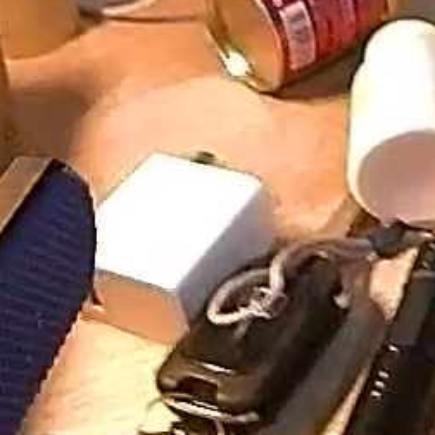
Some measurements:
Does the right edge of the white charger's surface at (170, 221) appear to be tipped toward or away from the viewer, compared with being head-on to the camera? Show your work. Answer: Normal (right, down, forward): [-0.17, -0.77, -0.61]
Result: Toward
